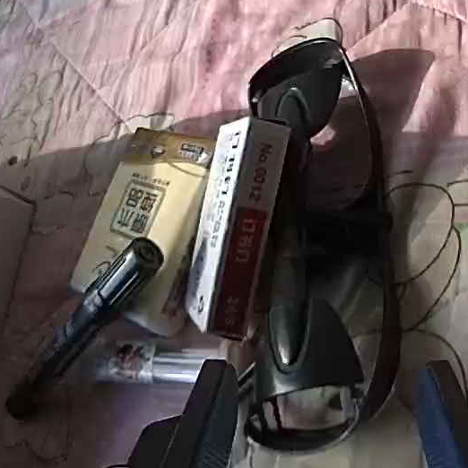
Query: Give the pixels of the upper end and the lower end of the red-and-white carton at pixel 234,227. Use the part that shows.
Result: 255,117 and 215,337
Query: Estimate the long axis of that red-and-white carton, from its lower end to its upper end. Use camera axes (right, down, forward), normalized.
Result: (0.18, -0.98, -0.03)
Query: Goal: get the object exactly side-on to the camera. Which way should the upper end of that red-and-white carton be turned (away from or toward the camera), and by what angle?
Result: turn it 1 degree away from the camera
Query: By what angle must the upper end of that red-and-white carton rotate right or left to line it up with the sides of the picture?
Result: turn it 10 degrees left
